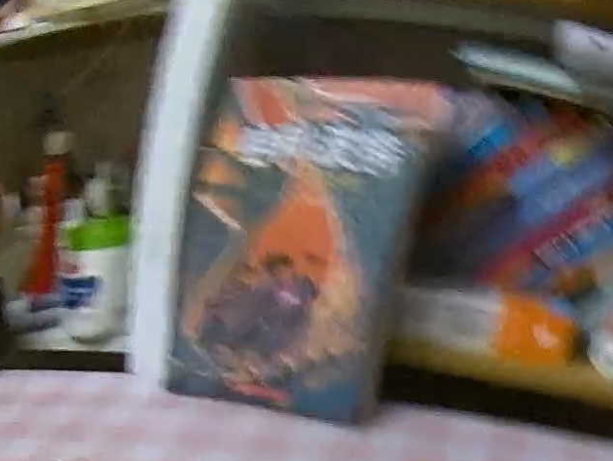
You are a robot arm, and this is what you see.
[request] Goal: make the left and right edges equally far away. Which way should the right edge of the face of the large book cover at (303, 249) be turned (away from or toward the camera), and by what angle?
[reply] turn it away from the camera by 27 degrees
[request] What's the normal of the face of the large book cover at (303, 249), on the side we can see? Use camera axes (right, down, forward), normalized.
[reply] x=-0.45, y=-0.12, z=-0.88
